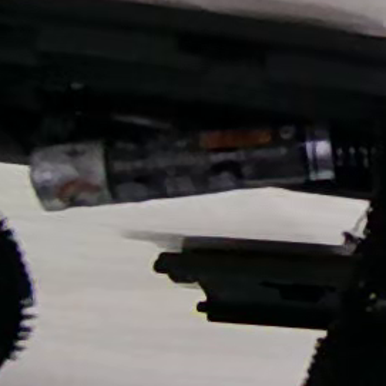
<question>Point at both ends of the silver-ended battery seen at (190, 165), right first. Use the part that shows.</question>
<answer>(333, 151) and (31, 180)</answer>
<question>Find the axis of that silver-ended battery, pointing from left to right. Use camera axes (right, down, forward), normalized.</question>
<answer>x=0.95, y=-0.10, z=-0.28</answer>
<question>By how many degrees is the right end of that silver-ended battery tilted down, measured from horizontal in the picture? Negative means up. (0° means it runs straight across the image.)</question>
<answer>-5</answer>
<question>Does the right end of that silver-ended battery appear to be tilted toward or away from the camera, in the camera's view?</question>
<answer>Toward.</answer>
